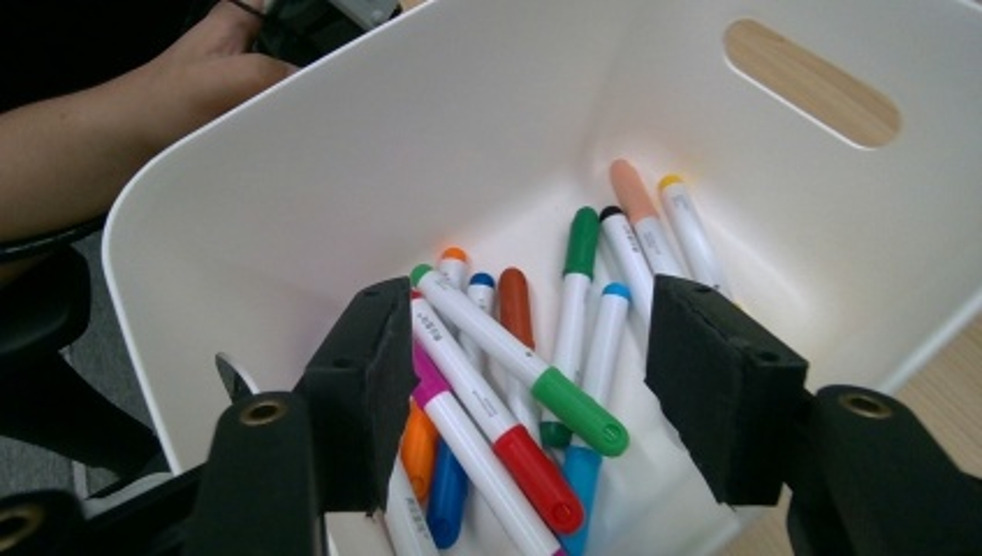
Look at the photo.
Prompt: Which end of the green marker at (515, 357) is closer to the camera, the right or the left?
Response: Right.

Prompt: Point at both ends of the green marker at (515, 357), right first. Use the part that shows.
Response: (625, 450) and (413, 270)

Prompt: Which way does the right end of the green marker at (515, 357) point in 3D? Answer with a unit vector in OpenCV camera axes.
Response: (0.72, 0.57, -0.39)

